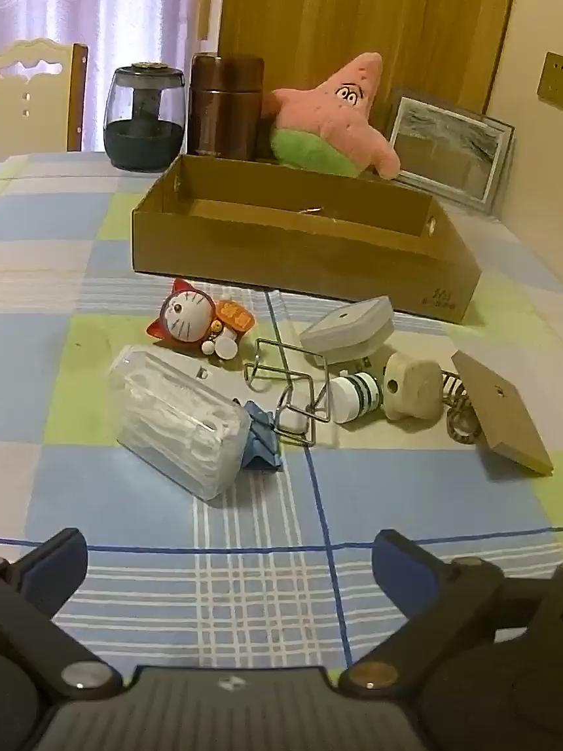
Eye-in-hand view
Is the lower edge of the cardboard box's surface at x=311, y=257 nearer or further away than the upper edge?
further away

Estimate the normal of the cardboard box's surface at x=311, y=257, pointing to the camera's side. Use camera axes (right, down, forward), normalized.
x=-0.03, y=0.65, z=-0.76

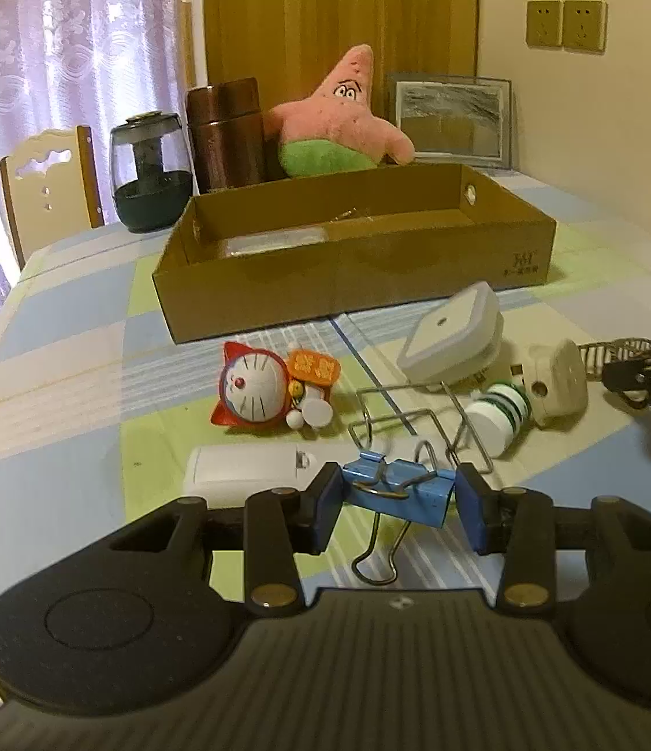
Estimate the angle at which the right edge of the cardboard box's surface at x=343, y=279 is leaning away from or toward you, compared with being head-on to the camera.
12° away

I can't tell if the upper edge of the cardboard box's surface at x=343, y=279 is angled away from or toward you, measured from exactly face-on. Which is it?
toward

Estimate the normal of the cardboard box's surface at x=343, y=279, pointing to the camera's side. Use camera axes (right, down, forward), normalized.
x=0.16, y=0.64, z=-0.76

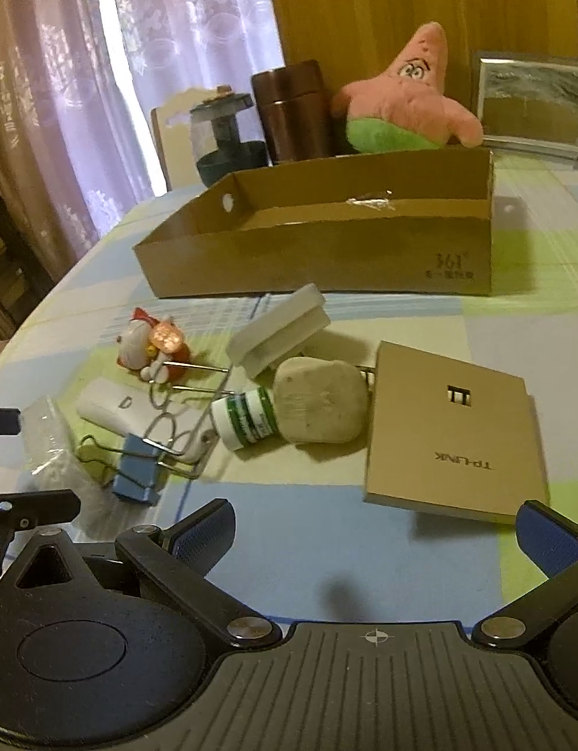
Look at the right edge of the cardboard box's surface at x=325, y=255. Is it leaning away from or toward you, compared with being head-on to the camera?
toward

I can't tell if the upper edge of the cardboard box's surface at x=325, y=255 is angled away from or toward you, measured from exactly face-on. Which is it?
toward

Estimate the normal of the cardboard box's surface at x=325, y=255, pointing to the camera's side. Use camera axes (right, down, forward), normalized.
x=-0.35, y=0.69, z=-0.63

